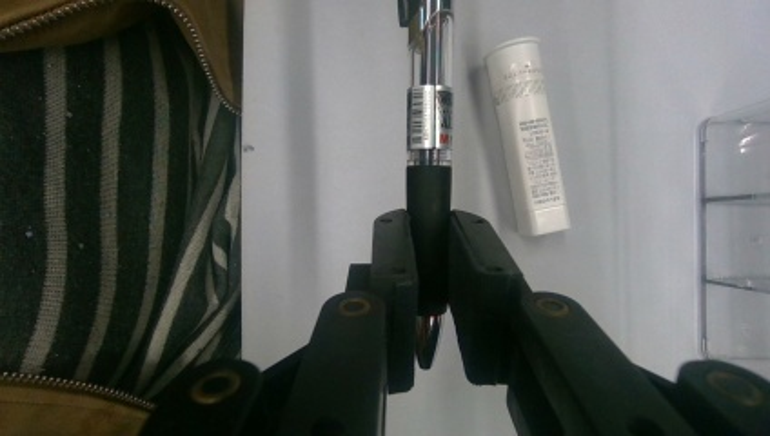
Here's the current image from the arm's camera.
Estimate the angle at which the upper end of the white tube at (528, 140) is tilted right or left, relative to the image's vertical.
left by 11 degrees
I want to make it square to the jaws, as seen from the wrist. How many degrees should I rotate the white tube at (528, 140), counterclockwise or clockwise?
turn it clockwise by 13 degrees
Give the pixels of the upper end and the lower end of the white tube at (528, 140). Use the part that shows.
(509, 41) and (545, 233)
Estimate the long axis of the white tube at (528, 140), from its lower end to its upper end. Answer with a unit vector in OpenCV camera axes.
(-0.21, -0.98, -0.07)
